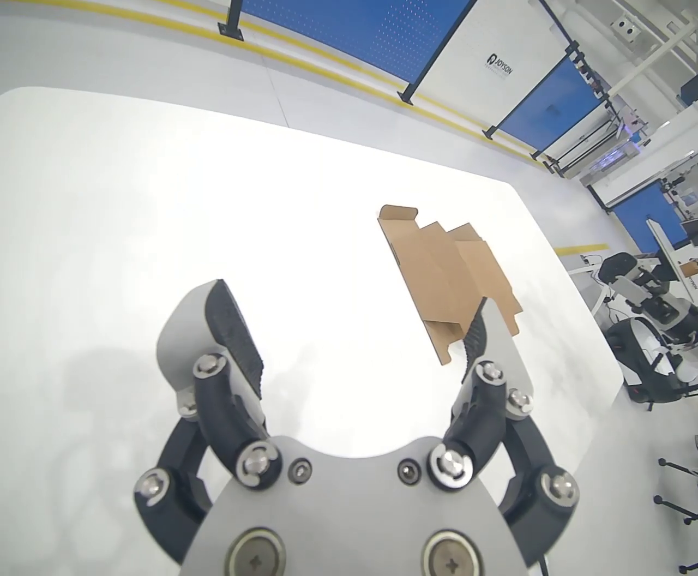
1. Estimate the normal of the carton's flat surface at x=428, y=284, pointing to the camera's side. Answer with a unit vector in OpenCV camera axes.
x=-0.38, y=-0.20, z=-0.90
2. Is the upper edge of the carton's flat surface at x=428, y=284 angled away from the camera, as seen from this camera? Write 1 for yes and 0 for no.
1
